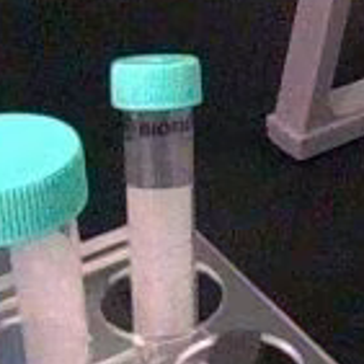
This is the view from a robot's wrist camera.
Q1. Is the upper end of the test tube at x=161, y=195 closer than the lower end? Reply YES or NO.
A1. YES

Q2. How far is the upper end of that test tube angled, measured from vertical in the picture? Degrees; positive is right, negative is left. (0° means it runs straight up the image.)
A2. 0

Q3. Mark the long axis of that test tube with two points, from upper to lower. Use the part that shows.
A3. x=160, y=55 and x=162, y=340

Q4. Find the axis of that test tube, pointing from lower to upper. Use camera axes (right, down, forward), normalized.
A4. x=-0.01, y=-0.97, z=-0.26

